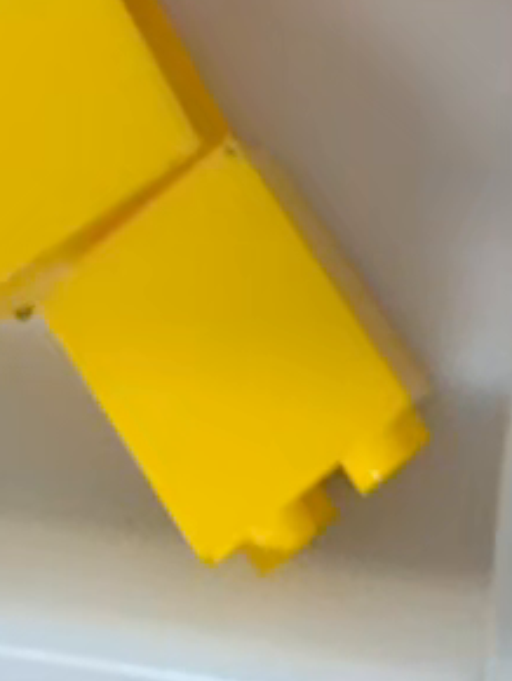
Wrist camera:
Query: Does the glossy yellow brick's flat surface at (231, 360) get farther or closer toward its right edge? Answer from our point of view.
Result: Closer
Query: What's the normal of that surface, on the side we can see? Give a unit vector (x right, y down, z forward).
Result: [-0.18, 0.04, -0.98]
